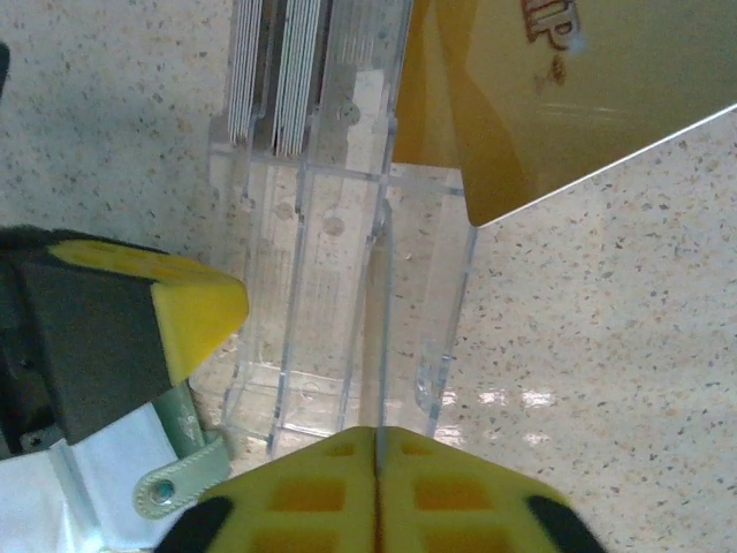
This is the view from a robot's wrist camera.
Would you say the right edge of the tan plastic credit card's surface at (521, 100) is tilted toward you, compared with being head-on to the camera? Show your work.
Normal (right, down, forward): (-0.86, 0.01, -0.51)
Result: yes

